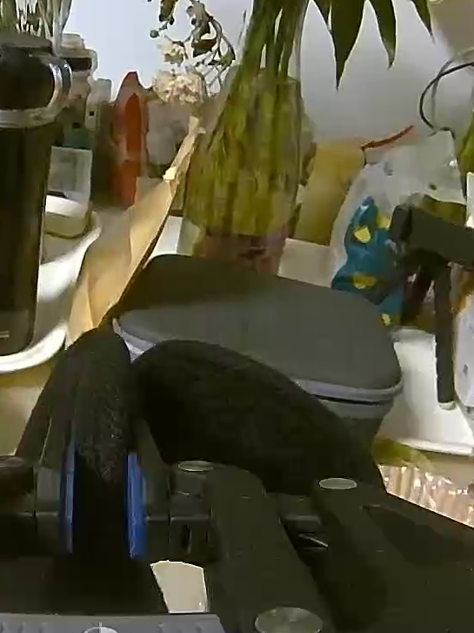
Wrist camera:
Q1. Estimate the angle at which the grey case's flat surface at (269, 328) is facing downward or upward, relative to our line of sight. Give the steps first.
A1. Normal (right, down, forward): (0.20, -0.83, -0.52)
Result: 57 degrees upward

